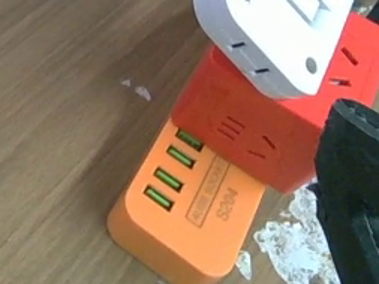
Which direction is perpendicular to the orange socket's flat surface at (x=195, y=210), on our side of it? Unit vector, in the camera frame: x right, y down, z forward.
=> [0.28, -0.35, -0.89]
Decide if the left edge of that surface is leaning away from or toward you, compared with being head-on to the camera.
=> toward
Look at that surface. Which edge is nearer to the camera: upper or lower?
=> lower
